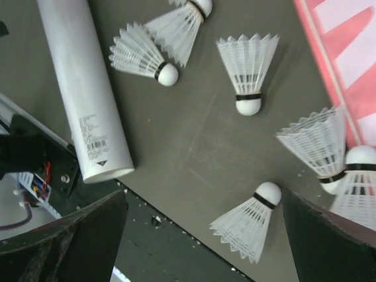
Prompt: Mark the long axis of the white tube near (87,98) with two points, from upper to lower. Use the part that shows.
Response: (60,0) and (109,179)

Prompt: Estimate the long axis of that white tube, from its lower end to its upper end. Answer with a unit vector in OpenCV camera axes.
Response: (-0.30, -0.93, 0.23)

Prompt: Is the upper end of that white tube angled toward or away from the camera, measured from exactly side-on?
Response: away

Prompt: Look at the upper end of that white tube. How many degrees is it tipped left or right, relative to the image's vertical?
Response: left by 15°

